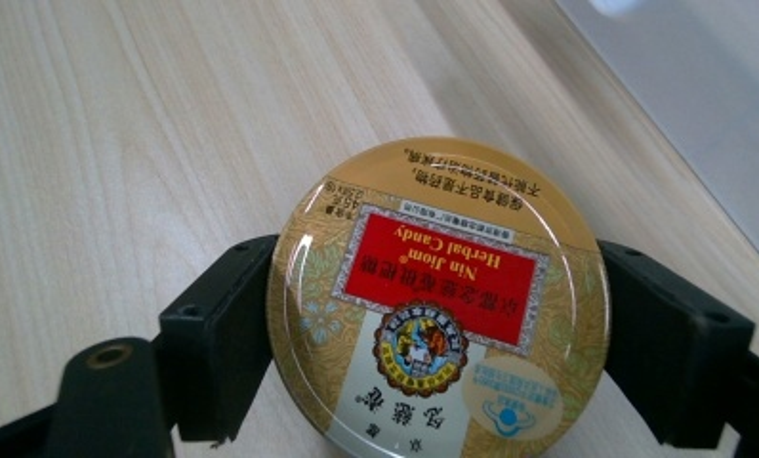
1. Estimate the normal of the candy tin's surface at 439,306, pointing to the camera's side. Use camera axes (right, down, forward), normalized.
(-0.04, -0.19, -0.98)
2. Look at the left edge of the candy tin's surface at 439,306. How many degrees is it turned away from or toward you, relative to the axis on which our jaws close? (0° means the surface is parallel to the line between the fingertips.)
2 degrees away
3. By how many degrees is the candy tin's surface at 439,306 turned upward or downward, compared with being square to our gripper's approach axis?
29 degrees up
